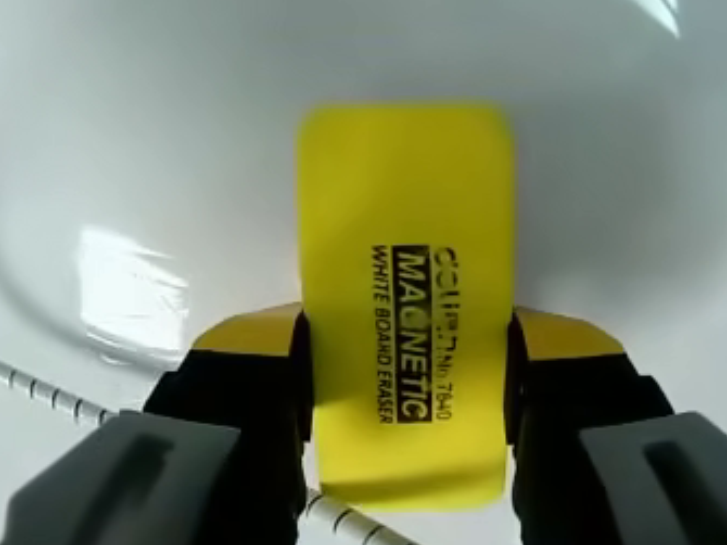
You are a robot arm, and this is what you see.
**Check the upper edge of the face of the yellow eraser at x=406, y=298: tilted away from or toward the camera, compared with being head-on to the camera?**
Toward the camera

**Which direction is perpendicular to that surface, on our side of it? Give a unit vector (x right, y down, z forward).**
[-0.06, 0.18, -0.98]

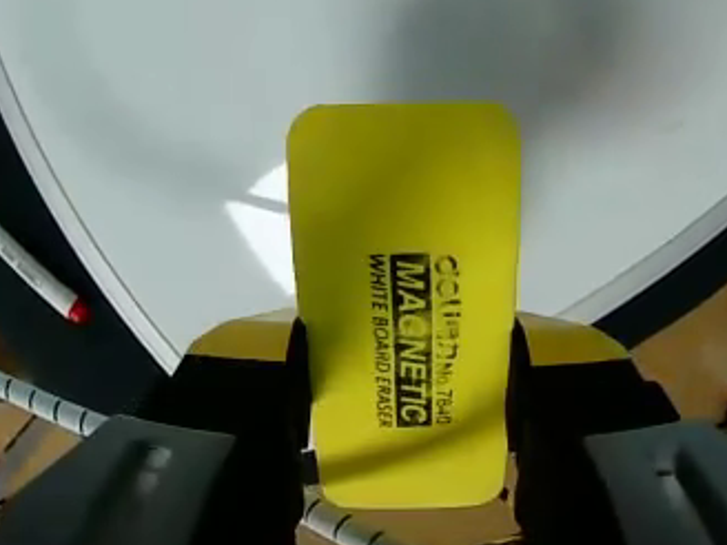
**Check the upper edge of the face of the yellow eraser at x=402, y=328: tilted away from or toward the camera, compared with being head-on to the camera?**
Toward the camera

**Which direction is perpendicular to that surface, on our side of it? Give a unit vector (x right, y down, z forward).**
[-0.08, 0.28, -0.96]

